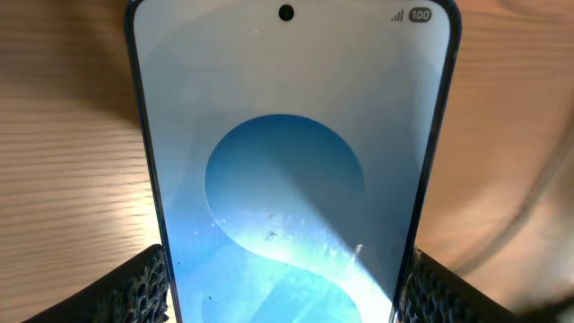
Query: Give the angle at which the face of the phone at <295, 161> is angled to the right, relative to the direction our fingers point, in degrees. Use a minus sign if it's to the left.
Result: -1
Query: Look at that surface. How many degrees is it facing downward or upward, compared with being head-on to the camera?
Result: 20° down
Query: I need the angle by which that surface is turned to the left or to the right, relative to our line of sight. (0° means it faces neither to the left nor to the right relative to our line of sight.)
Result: 0°
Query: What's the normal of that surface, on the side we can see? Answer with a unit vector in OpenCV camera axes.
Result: [-0.03, 0.34, -0.94]
